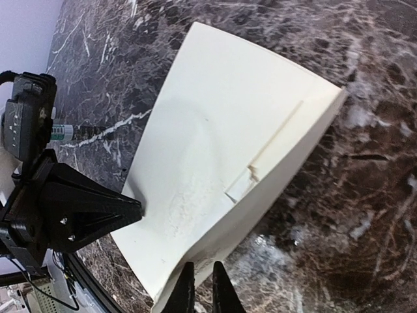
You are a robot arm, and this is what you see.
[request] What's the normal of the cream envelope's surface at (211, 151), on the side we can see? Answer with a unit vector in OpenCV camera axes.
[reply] x=-0.61, y=0.01, z=-0.79
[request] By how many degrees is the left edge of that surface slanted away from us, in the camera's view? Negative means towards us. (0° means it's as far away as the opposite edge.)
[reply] 37
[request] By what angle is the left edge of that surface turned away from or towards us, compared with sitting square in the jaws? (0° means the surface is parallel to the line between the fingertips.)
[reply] 39 deg away from us
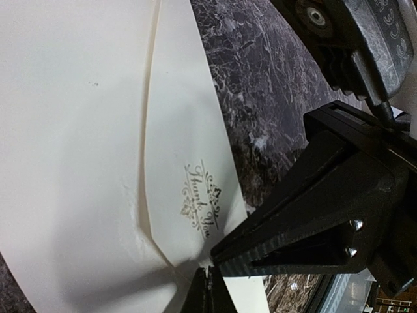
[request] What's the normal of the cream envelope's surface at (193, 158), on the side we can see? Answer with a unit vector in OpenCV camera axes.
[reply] x=0.65, y=-0.09, z=-0.76
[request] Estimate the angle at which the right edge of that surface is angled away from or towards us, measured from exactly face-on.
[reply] 36 deg away from us
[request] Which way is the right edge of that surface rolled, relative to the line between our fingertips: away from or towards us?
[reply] away from us
